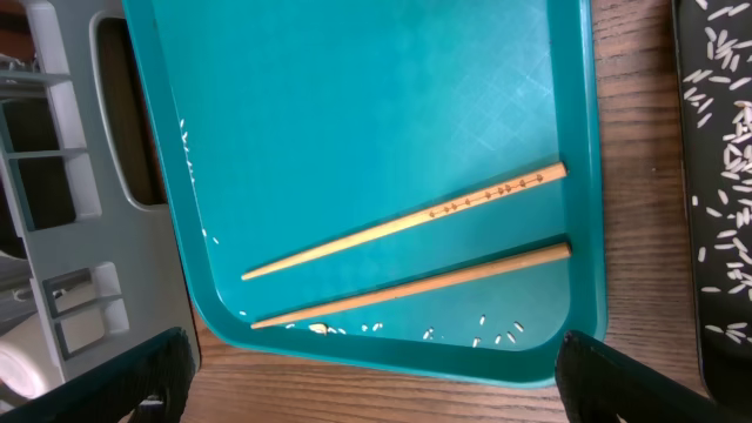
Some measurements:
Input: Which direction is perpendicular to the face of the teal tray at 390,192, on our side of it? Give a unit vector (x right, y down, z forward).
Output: x=-0.44, y=0.20, z=-0.87
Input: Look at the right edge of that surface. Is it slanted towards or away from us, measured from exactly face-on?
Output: Towards.
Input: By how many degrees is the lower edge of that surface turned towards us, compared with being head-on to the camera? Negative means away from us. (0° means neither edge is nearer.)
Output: -10
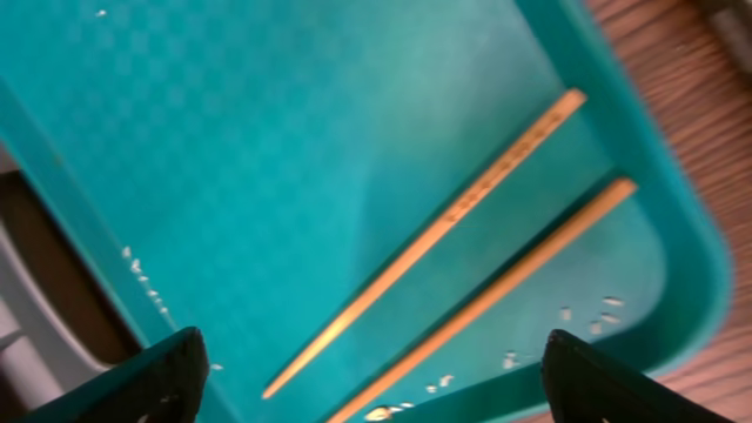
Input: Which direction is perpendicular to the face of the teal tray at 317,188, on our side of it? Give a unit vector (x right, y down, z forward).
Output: x=-0.30, y=0.24, z=-0.92
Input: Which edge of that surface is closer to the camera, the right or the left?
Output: Right.
